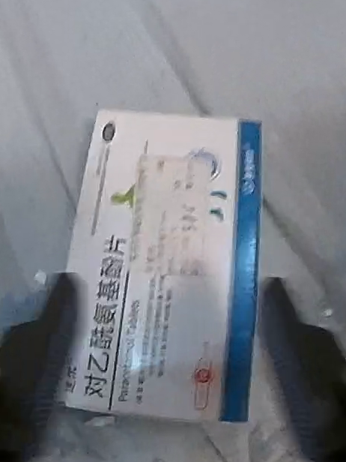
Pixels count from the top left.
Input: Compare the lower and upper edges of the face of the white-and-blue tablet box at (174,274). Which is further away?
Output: upper
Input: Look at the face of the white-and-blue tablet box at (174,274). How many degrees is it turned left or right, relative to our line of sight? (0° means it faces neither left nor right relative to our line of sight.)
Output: left by 1 deg
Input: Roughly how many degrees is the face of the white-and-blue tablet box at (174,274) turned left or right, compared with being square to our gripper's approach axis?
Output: left by 4 deg
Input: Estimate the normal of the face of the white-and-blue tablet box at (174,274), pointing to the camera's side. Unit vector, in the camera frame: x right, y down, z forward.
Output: [-0.02, -0.37, -0.93]
